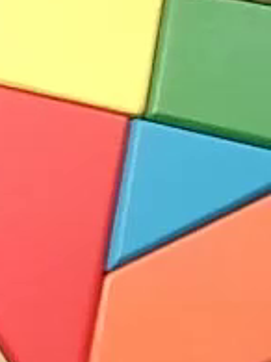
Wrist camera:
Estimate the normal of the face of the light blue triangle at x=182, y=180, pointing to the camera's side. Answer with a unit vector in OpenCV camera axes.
[0.24, -0.42, -0.88]
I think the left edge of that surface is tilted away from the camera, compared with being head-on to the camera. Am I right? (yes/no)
No.
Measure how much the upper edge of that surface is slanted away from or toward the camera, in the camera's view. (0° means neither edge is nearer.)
Away by 26 degrees.
